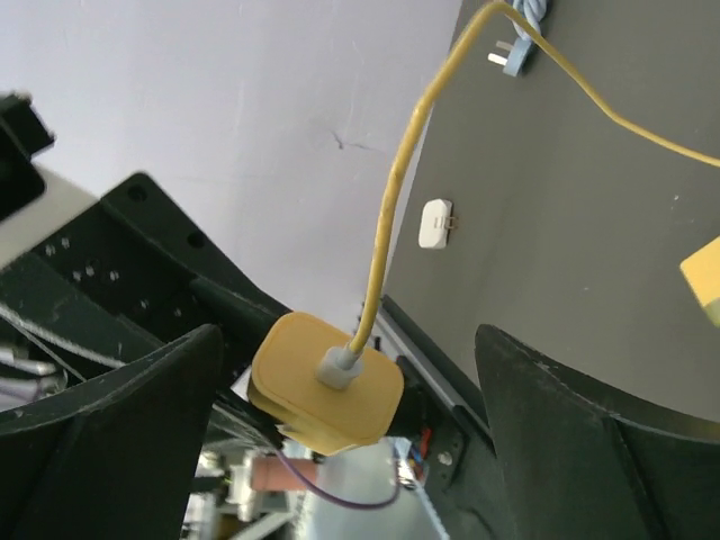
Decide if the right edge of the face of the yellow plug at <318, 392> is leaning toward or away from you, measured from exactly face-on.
away
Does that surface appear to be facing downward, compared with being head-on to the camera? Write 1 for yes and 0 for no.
0
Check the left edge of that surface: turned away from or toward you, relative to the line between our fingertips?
toward
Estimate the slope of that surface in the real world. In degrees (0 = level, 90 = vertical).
89 degrees
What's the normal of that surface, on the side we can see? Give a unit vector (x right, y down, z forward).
x=0.35, y=-0.39, z=-0.85
